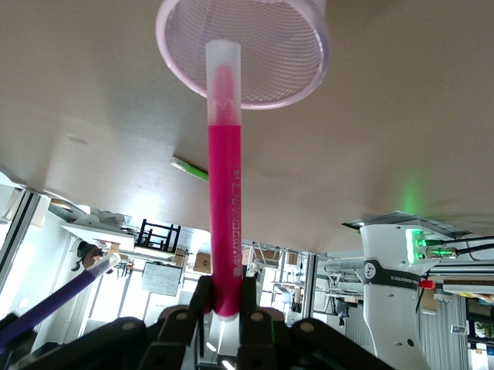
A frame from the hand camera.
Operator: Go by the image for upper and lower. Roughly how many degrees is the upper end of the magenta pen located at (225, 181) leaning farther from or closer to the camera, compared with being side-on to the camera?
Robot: 9 degrees closer
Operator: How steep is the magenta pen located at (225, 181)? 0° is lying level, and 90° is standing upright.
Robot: 60 degrees
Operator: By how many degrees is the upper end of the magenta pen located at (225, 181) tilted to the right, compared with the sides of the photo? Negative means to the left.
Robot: -2
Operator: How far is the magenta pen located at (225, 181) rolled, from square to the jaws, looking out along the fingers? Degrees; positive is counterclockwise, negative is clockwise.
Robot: 0
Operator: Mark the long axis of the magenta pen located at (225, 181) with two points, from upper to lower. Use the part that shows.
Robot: (221, 40) and (229, 319)
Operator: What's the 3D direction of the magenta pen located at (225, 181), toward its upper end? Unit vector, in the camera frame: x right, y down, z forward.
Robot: [-0.02, -0.99, -0.15]
